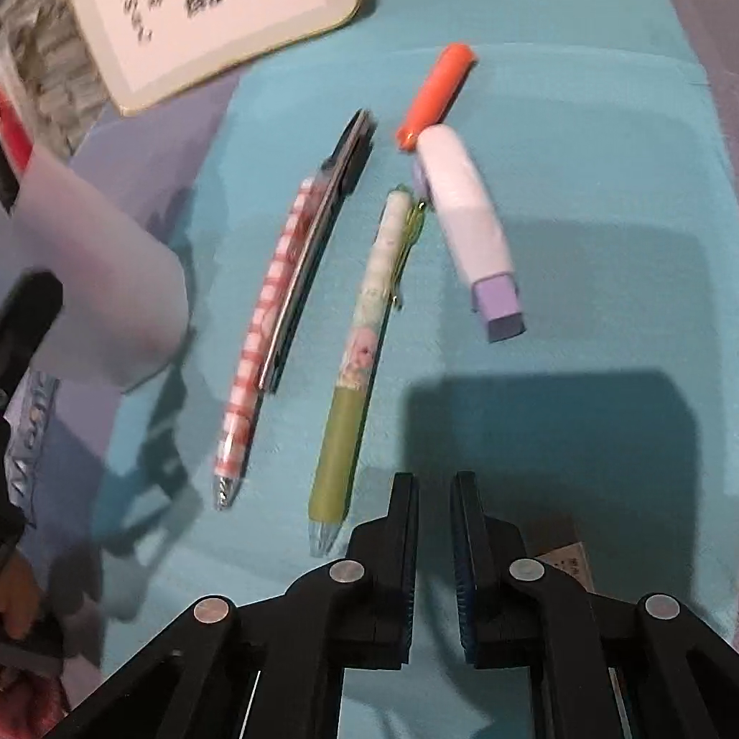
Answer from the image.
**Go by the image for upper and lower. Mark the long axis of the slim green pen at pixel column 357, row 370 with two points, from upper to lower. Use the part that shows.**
column 408, row 187 and column 315, row 556

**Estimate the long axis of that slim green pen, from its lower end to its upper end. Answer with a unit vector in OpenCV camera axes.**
[0.24, -0.95, 0.18]

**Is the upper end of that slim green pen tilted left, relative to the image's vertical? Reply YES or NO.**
NO

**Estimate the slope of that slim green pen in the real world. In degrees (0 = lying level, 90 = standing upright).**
0 degrees

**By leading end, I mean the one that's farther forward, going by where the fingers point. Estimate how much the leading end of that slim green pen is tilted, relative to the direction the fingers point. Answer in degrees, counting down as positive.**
-63

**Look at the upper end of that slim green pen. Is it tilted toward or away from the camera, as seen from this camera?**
away

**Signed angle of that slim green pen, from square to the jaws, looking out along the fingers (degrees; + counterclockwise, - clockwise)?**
-13

